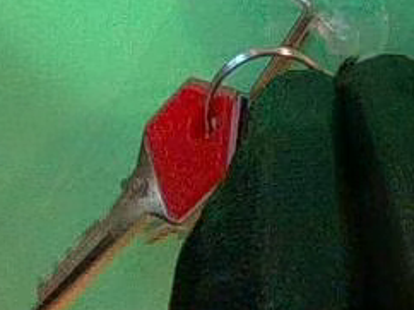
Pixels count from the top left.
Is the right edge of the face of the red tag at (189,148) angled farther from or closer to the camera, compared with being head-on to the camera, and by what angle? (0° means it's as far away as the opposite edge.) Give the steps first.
Normal (right, down, forward): x=-0.47, y=0.04, z=-0.88
Result: Closer by 30 deg

